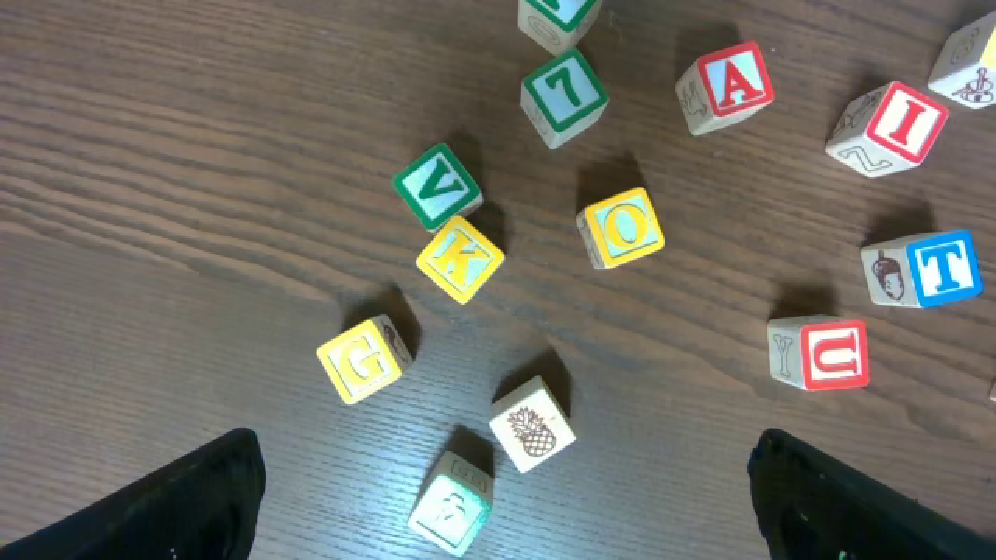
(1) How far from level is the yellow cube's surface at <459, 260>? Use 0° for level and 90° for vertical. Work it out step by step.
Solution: Normal (right, down, forward): [0.00, 0.01, -1.00]
Up: [-0.01, 0.01, -1.00]
Result: 1 degree
